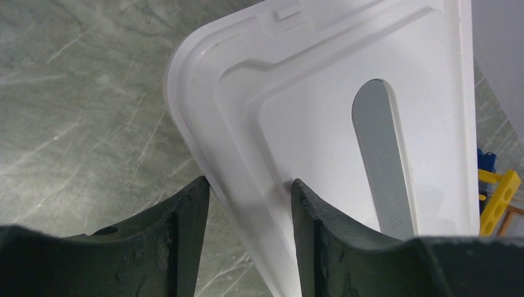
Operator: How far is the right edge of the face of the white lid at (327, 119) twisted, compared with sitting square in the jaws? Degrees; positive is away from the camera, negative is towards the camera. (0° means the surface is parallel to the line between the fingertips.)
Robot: 25
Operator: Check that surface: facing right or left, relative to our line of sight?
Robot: right
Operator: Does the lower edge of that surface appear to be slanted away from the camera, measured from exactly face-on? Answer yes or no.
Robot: yes
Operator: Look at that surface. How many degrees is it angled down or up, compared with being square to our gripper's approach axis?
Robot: 36 degrees up
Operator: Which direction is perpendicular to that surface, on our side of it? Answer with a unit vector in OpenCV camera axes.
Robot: (0.43, 0.23, -0.87)
